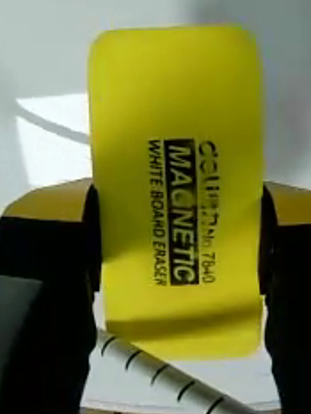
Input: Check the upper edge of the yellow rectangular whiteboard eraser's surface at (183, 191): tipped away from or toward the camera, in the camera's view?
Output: toward the camera
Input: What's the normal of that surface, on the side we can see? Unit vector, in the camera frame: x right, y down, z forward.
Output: [-0.07, 0.29, -0.95]
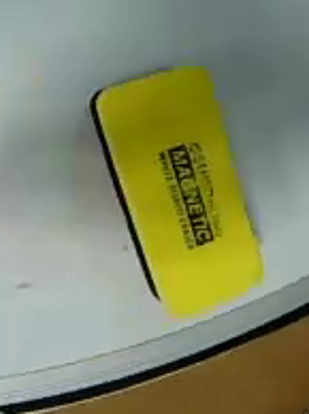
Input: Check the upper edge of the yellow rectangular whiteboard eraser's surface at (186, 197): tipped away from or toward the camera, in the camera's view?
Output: toward the camera
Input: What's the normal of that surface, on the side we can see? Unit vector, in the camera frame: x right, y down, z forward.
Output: [0.19, 0.20, -0.96]
